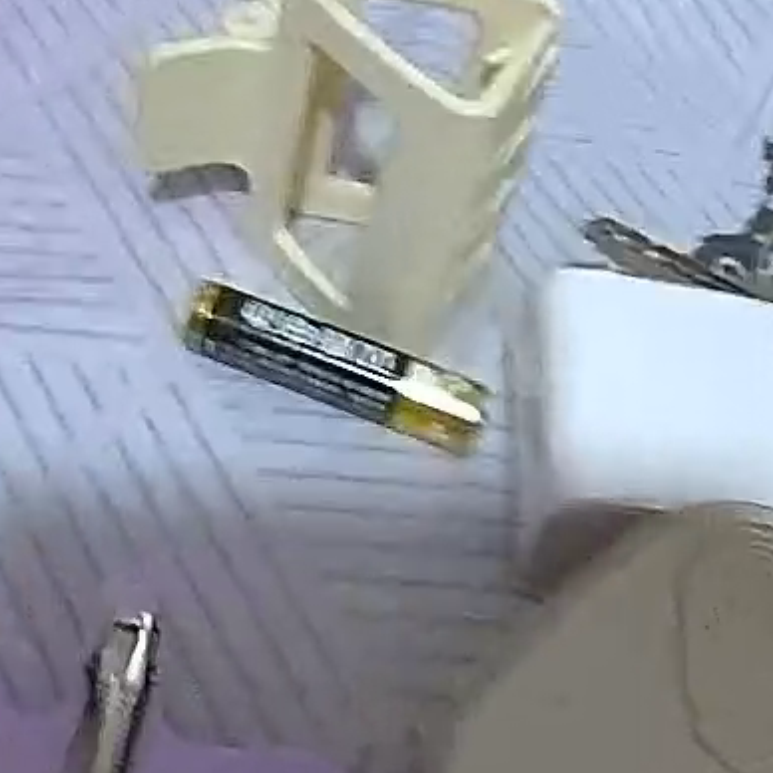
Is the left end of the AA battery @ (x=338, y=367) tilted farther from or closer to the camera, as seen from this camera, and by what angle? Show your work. Ends: left (x=188, y=309); right (x=486, y=426)
Axis, right to left (right, down, forward): (-0.93, -0.36, 0.01)
Result: 3° farther from the camera.
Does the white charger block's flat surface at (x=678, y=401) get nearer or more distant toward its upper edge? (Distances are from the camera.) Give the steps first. Normal (right, down, forward): (0.17, -0.59, -0.79)
Result: More distant.
